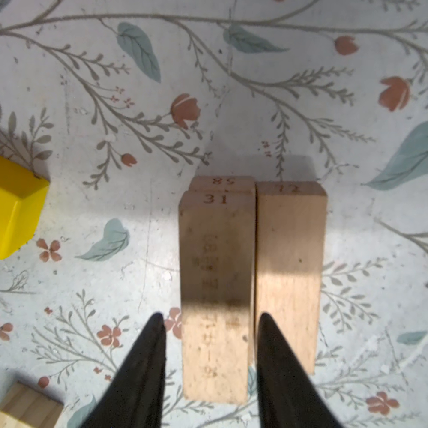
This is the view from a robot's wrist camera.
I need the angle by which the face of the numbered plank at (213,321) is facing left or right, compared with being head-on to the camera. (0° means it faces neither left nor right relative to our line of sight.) 9° left.
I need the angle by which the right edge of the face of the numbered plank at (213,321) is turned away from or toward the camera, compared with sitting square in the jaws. 8° toward the camera.
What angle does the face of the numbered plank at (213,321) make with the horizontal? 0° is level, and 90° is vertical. 3°.
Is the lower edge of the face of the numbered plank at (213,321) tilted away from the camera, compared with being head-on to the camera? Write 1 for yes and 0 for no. 1
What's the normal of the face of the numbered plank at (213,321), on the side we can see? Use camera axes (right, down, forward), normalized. (-0.12, 0.39, -0.91)
